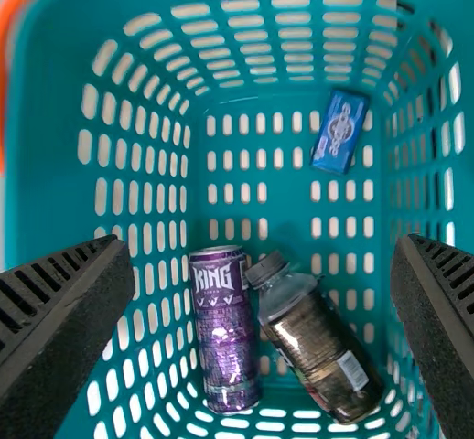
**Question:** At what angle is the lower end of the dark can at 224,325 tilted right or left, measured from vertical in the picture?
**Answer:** 8 degrees right

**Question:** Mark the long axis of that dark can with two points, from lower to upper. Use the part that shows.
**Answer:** 236,412 and 213,248

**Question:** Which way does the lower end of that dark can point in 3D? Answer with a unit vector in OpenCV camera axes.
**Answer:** x=0.13, y=0.99, z=0.01

